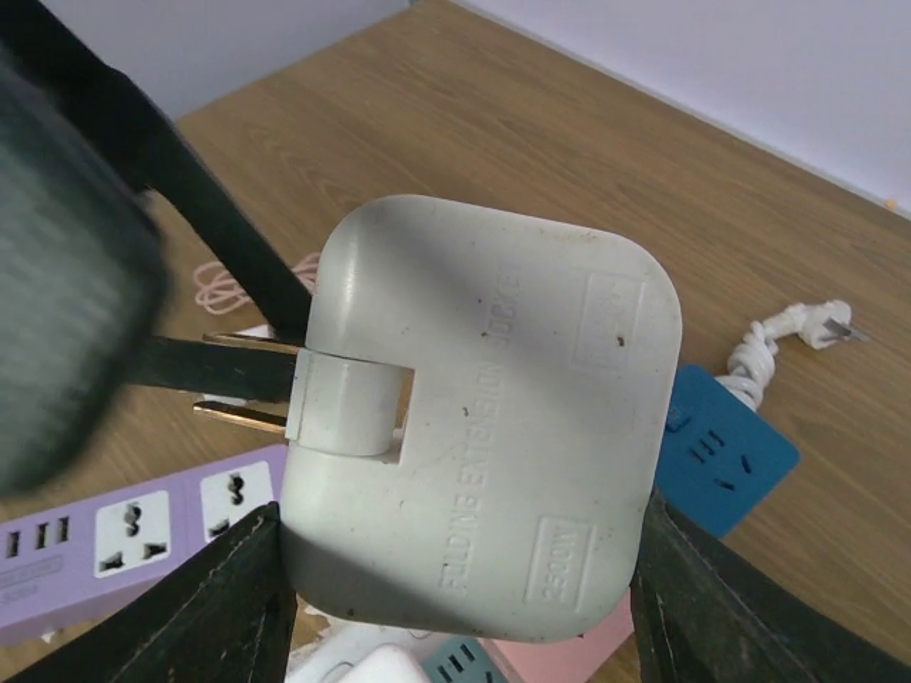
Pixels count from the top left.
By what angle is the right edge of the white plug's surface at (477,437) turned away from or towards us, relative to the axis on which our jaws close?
4° away.
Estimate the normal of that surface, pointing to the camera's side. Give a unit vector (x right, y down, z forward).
x=0.06, y=0.05, z=-1.00
